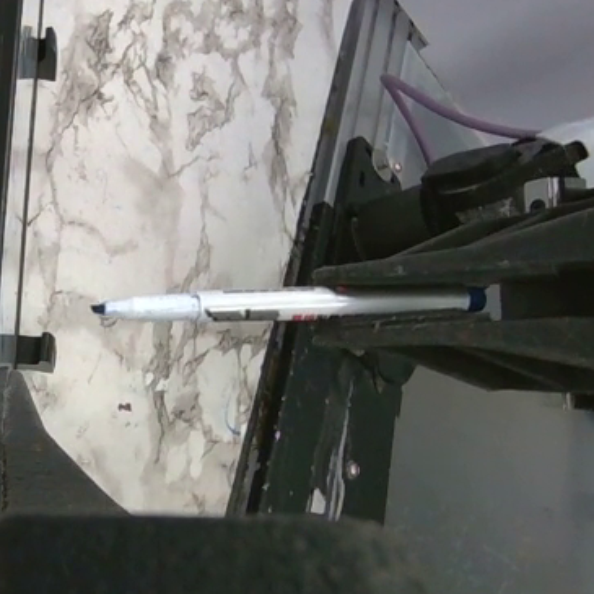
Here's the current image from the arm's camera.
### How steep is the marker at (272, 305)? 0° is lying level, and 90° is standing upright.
33°

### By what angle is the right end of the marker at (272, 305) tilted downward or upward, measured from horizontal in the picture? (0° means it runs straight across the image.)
1° upward

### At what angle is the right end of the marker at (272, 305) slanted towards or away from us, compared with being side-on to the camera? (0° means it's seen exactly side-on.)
24° away from us

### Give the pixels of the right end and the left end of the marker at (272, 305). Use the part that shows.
(486, 300) and (91, 309)

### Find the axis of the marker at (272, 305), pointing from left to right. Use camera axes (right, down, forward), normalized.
[0.91, -0.02, 0.41]

